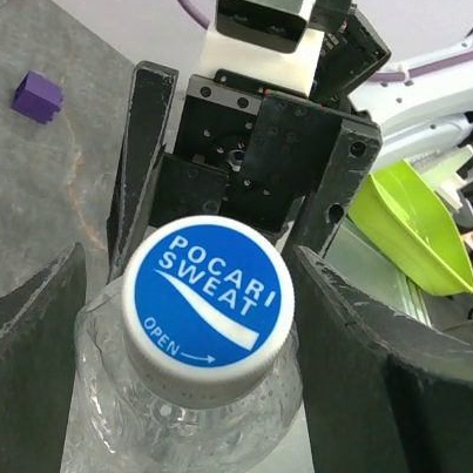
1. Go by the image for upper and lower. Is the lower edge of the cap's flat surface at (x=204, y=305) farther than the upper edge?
No.
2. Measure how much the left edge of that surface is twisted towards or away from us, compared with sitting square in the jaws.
1° towards us.
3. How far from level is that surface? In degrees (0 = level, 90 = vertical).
41°.
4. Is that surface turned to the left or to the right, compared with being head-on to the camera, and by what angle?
1° to the right.
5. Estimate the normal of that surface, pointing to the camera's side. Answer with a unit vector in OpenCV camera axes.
(0.07, -0.48, -0.87)
